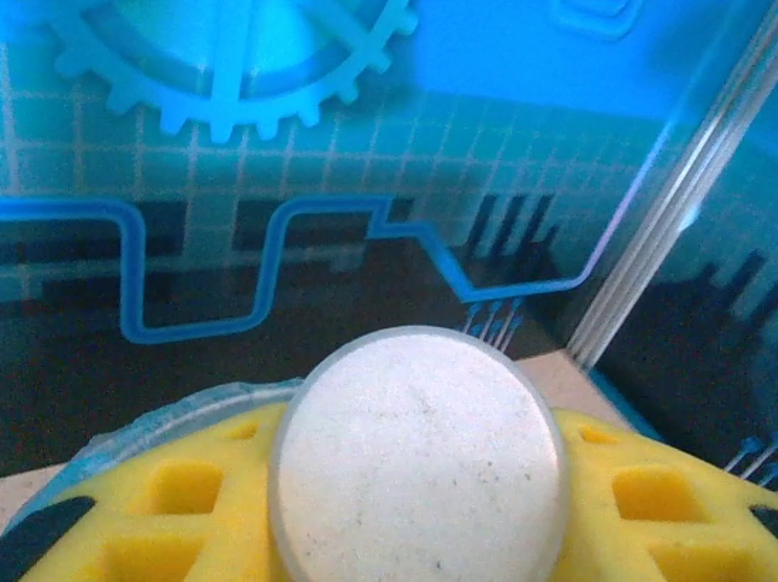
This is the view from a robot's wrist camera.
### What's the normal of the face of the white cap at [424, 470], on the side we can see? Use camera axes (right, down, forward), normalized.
x=0.07, y=-0.49, z=-0.87

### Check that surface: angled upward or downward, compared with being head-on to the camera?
up

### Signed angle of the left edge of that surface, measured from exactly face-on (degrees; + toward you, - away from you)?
7

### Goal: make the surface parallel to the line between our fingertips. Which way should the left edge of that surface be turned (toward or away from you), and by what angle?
turn it 7° away from me

